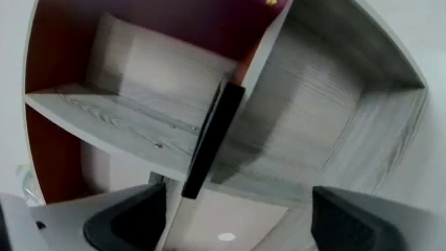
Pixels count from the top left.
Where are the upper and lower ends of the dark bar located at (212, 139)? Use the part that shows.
(235, 84) and (187, 198)
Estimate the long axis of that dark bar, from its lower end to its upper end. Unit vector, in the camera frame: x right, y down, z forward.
[0.38, -0.86, -0.33]
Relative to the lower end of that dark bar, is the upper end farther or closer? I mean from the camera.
closer
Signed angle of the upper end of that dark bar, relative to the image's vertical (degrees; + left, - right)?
-23
